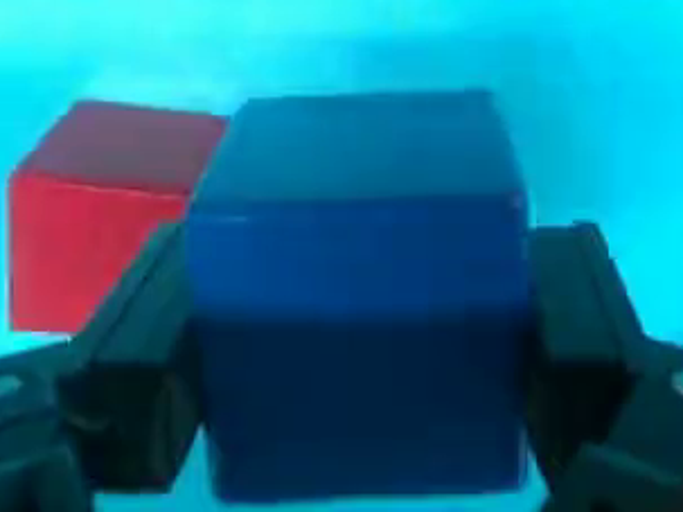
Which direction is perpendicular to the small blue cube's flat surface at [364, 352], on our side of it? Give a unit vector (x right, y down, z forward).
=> x=-0.07, y=0.51, z=-0.86
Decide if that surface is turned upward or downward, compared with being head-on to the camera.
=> downward
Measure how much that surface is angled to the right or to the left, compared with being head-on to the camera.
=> 3° to the left
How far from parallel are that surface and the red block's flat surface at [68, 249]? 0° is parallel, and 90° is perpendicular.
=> 3°
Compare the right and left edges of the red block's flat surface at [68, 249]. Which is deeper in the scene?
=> the left edge
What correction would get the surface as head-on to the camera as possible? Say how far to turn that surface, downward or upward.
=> turn it 33° upward
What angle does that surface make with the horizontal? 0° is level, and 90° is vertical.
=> 5°
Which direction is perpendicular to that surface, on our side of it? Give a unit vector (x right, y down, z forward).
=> x=-0.13, y=0.52, z=-0.84
